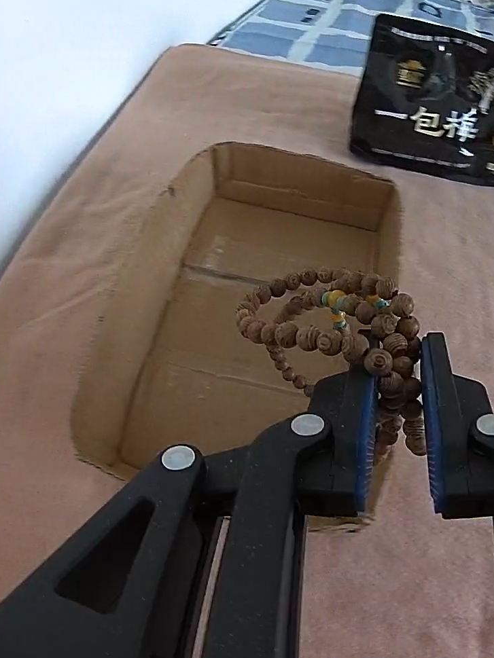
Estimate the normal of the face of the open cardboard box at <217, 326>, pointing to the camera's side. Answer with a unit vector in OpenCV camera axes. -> (-0.04, -0.44, -0.90)
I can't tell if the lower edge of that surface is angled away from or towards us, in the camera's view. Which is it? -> towards
